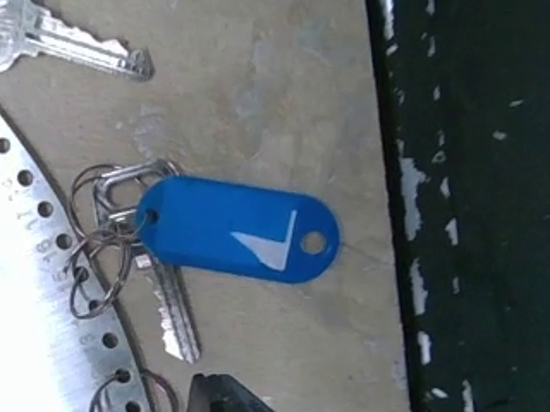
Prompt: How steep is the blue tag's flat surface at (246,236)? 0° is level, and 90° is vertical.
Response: 6 degrees

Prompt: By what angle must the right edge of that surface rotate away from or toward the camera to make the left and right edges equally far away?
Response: turn it 3 degrees toward the camera

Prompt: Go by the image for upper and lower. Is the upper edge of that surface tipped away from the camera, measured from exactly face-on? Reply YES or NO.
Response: NO

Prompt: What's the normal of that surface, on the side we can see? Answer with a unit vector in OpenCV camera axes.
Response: (0.09, 0.13, -0.99)

